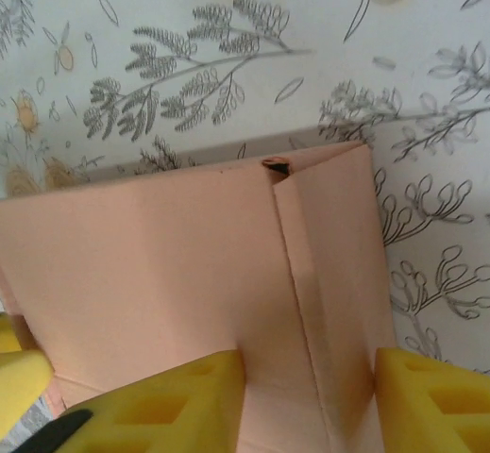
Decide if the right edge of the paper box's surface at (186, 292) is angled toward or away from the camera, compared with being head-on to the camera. Toward
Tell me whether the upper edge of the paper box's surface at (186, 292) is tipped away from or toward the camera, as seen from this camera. Toward
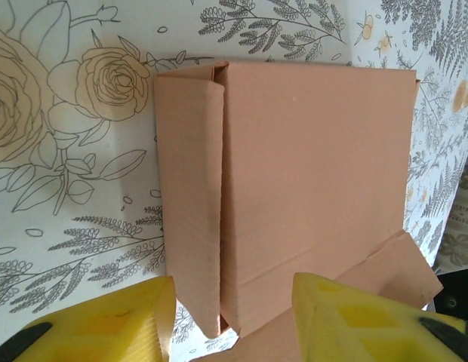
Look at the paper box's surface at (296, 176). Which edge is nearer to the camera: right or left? Left
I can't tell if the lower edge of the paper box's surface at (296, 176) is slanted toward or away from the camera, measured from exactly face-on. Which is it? Away
